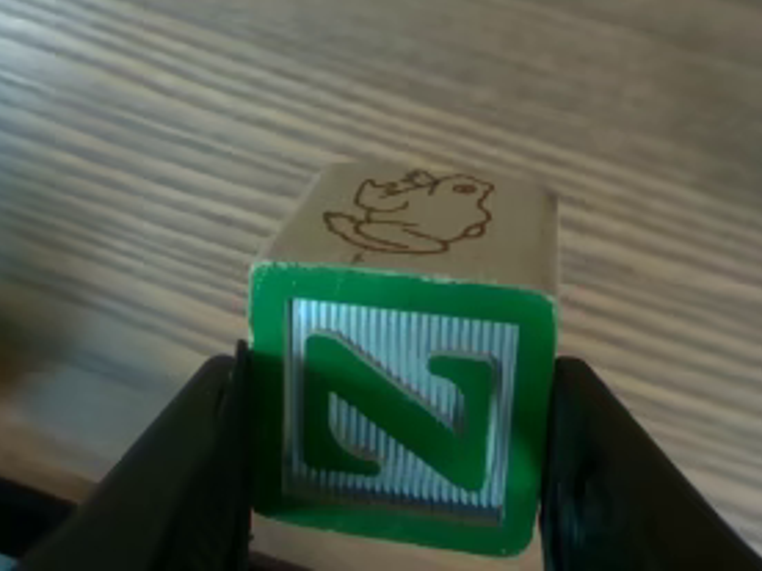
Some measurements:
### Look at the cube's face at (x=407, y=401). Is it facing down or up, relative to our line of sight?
down

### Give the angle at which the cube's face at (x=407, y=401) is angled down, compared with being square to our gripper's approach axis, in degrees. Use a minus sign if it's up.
-11

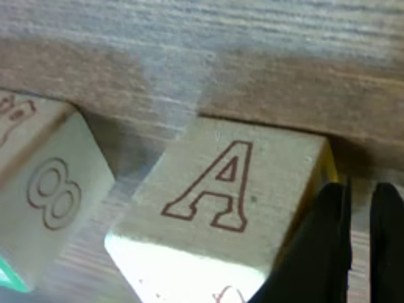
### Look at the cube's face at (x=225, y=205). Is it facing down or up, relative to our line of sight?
up

